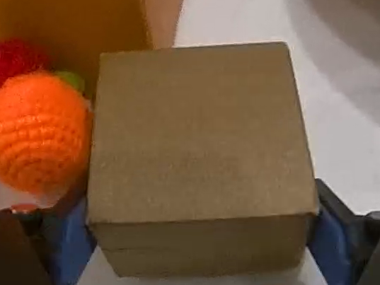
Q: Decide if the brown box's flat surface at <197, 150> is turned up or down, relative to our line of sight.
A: up
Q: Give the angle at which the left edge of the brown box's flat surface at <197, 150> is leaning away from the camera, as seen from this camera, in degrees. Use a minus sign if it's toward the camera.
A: 3
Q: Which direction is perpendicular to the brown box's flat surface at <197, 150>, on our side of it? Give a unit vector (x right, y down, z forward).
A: x=-0.05, y=-0.50, z=-0.86
